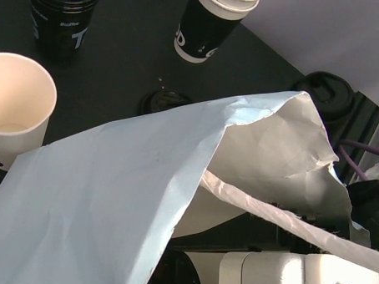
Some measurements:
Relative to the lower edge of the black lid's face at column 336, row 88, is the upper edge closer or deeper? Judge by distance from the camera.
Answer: deeper
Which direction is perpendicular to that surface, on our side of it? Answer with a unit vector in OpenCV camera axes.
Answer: [0.06, -0.54, -0.84]
